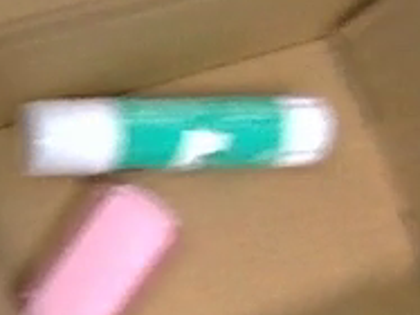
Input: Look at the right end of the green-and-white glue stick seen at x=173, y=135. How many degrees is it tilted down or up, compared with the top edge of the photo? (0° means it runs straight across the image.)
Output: Up by 2°.
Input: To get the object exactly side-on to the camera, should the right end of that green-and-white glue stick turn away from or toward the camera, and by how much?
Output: Turn it toward the camera by 26°.
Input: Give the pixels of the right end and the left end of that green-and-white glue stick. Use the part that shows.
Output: x=335, y=129 and x=23, y=140
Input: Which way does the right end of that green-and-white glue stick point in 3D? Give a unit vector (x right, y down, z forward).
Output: x=0.89, y=-0.01, z=0.46
